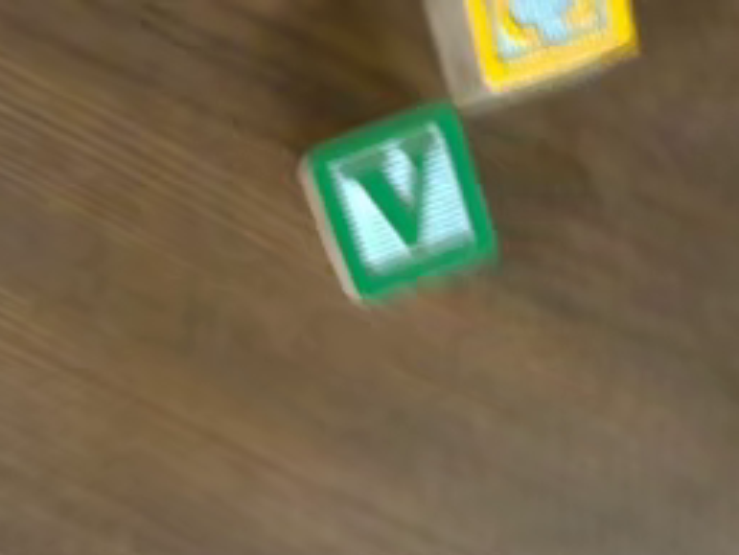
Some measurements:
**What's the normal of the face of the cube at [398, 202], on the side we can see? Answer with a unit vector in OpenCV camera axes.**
(0.12, 0.02, -0.99)

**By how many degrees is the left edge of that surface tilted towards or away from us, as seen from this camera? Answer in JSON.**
{"direction": "towards", "degrees": 8}

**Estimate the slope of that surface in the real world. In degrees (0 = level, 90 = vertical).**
0 deg.

